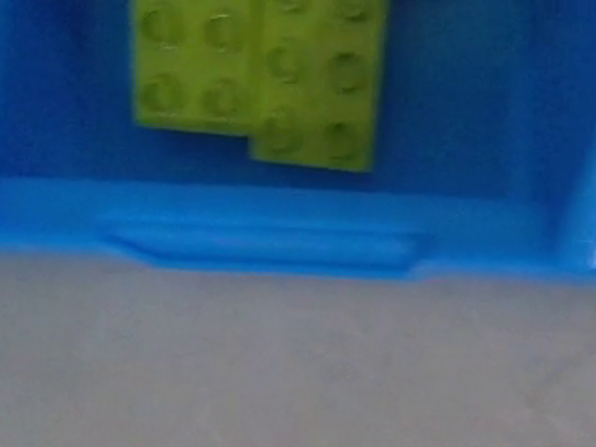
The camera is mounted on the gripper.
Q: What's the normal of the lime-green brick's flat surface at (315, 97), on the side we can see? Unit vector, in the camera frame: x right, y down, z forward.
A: [-0.11, 0.04, -0.99]
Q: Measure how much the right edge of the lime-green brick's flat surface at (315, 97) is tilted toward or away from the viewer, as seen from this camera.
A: 5° toward the viewer
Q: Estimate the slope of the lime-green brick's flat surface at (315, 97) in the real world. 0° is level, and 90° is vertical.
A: 12°
